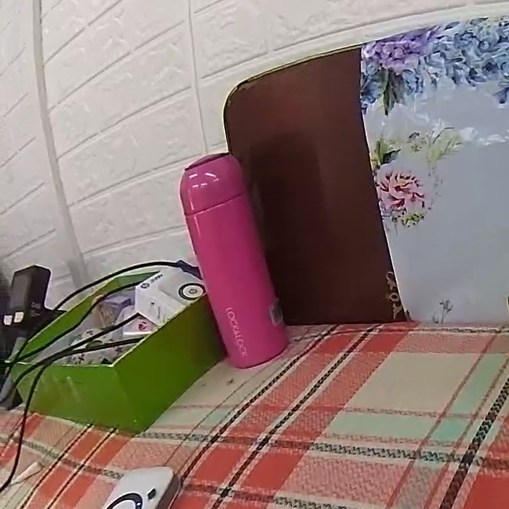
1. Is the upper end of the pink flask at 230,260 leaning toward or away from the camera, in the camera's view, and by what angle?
toward the camera by 9°
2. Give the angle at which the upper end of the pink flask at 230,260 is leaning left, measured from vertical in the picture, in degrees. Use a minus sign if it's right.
13
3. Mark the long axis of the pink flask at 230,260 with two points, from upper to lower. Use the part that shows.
210,155 and 259,364
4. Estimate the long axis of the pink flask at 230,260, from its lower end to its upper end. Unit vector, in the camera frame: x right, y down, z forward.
(-0.26, -0.95, -0.15)
